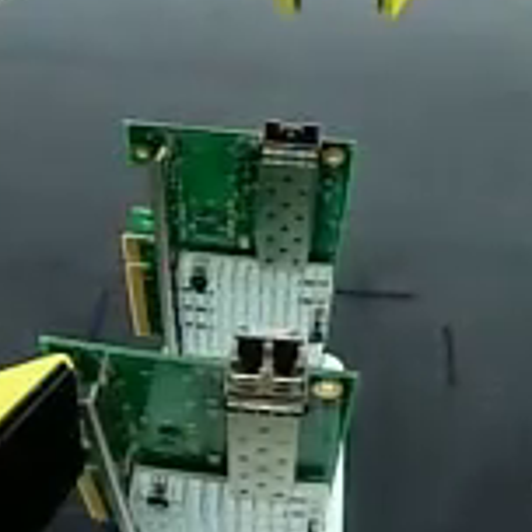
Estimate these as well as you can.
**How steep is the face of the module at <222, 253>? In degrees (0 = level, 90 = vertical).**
85°

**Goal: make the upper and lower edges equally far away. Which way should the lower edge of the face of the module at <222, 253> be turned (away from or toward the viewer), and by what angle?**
turn it toward the viewer by 41°

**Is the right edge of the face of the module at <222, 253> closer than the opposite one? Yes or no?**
yes

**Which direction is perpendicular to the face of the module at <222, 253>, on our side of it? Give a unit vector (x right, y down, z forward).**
x=-0.14, y=0.66, z=-0.74

